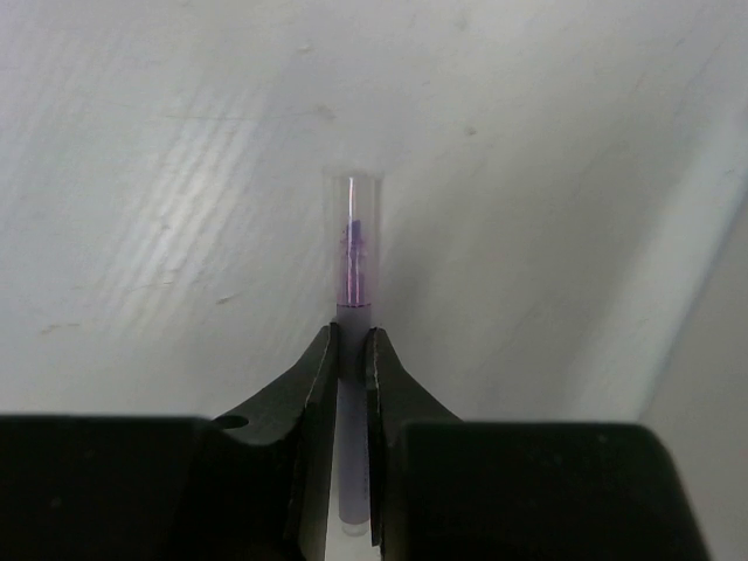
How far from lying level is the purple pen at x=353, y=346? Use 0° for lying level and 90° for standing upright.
2 degrees
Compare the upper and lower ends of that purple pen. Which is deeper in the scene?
The lower end
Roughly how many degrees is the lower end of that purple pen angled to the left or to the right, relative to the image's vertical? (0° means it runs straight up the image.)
To the left by 1 degree
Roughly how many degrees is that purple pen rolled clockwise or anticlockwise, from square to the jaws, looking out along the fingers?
Clockwise by 2 degrees
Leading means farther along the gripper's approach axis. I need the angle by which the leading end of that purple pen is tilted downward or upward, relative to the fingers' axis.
Upward by 49 degrees
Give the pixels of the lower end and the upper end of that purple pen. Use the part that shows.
x=349, y=534 and x=357, y=173
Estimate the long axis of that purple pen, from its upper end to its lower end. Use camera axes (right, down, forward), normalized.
x=-0.03, y=0.99, z=0.15
